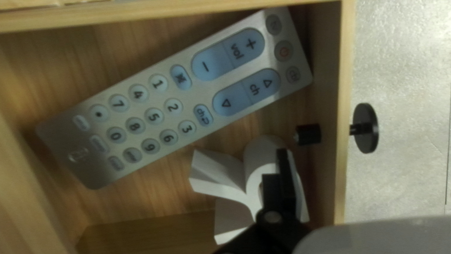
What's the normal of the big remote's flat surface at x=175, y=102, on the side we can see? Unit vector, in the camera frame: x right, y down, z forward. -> x=0.01, y=0.35, z=-0.94
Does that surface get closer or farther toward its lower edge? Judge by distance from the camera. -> Farther.
